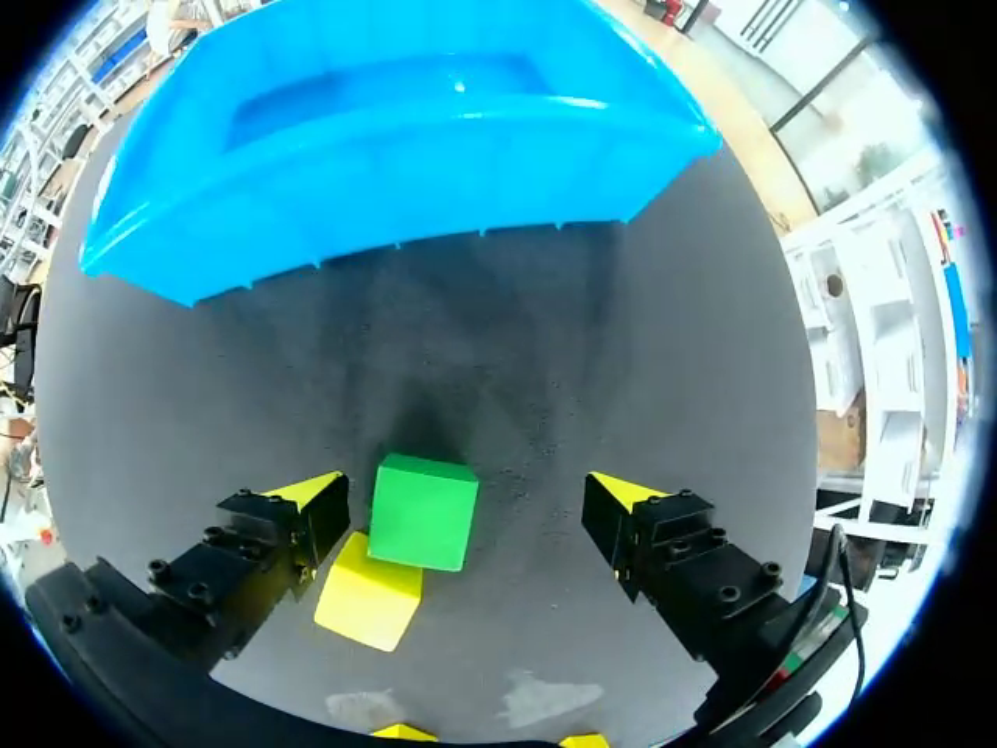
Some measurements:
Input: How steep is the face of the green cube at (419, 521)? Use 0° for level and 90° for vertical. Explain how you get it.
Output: Normal (right, down, forward): [0.16, -0.10, -0.98]
Up: [0.14, -0.10, -0.99]
Result: 1 degree.
